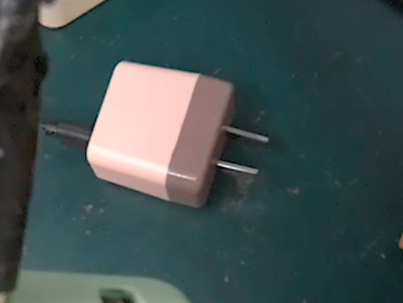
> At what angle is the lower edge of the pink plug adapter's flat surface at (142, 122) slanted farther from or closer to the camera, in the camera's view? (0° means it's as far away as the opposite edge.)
24 degrees closer to the camera
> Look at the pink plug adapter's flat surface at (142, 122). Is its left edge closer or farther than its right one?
farther
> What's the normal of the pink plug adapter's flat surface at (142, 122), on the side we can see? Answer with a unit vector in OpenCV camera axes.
x=-0.07, y=-0.37, z=-0.93
